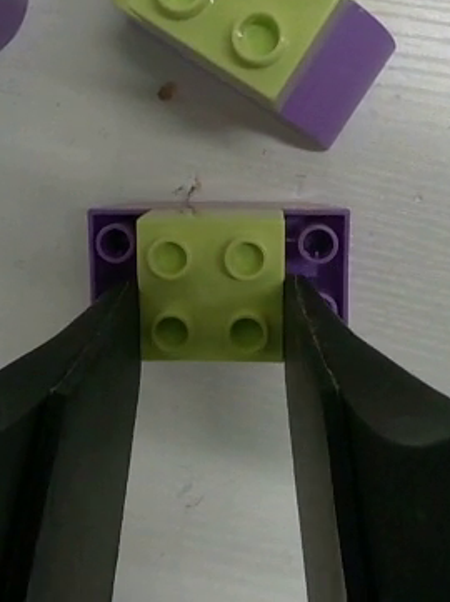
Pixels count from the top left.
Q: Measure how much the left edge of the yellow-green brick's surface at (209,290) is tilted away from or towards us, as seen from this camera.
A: away by 3°
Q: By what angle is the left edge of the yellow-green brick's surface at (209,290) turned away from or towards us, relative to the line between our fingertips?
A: 0°
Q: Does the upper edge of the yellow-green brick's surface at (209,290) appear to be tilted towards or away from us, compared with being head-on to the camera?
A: towards
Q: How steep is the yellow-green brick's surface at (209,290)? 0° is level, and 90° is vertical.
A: 3°
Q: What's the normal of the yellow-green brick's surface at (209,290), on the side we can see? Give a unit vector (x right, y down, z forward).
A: (-0.02, 0.29, -0.96)
